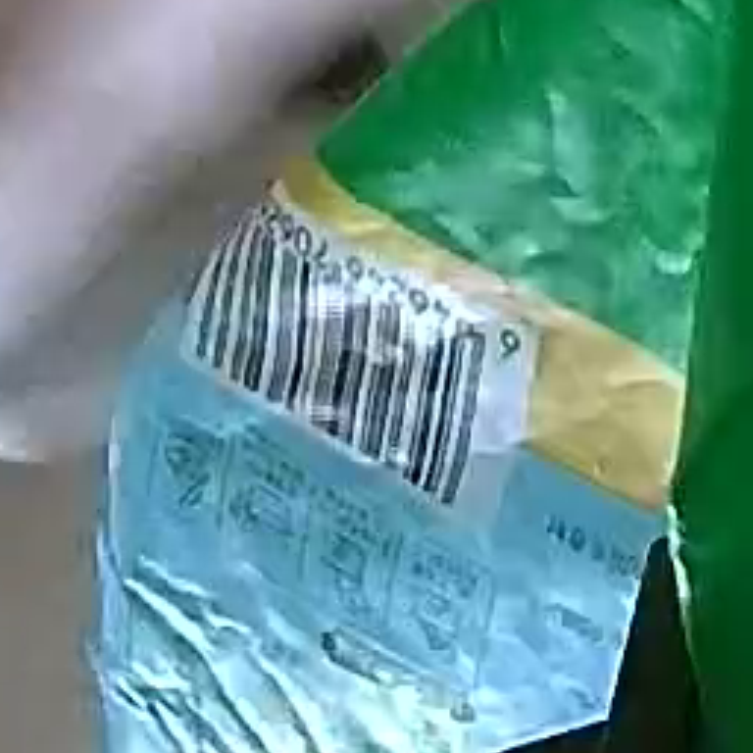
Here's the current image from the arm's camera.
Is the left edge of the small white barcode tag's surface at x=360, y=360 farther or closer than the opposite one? Farther.
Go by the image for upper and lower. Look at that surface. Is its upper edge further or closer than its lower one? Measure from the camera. Closer.
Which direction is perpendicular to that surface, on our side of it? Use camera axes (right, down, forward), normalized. (-0.54, 0.16, -0.82)
